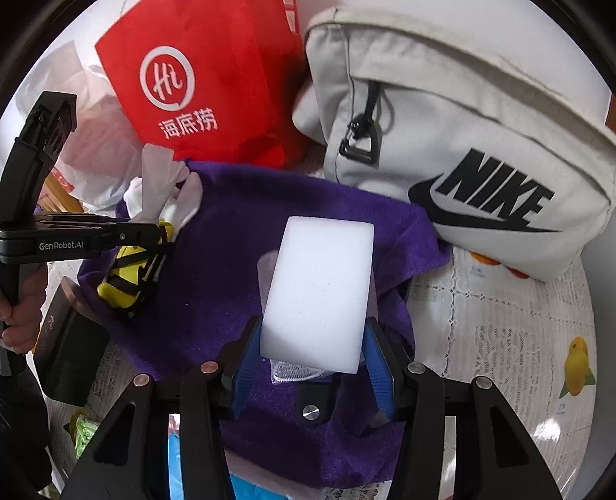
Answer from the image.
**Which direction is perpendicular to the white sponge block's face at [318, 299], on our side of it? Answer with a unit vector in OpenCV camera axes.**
(-0.15, -0.42, -0.90)

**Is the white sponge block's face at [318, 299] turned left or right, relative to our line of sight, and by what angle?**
7° left

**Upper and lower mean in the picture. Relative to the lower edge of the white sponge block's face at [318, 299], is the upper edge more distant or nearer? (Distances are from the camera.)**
More distant

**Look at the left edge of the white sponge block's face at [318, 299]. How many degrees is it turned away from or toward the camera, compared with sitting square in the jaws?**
8° away

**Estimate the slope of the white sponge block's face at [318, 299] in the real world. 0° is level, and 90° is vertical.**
11°

